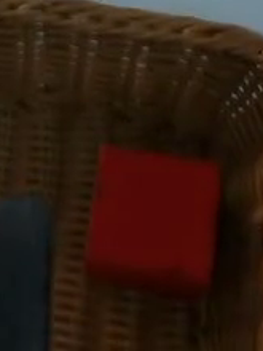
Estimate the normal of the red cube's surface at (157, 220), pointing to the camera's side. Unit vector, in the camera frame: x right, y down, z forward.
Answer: [0.05, -0.26, -0.96]
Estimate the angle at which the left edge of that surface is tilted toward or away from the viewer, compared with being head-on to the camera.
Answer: toward by 5 degrees
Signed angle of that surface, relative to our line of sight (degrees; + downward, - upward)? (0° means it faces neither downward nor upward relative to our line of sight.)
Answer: -13
